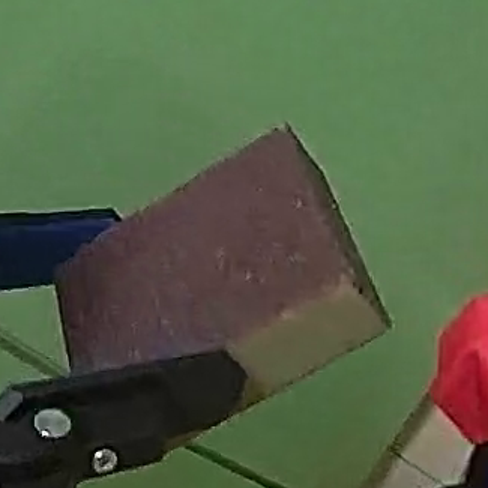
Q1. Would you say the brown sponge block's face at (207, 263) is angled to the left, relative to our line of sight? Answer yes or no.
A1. yes

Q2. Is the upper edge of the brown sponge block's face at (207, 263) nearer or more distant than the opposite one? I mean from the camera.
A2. more distant

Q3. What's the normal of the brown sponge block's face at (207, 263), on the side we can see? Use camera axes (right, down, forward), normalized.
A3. [-0.45, -0.47, -0.76]

